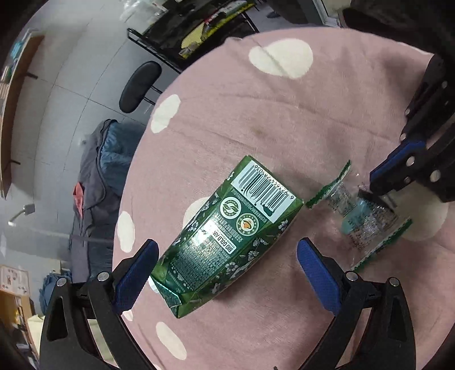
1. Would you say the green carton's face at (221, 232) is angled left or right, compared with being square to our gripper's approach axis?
Left.
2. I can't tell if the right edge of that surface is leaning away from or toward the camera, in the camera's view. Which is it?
Toward.
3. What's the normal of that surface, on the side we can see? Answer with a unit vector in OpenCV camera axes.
(-0.37, -0.18, -0.91)
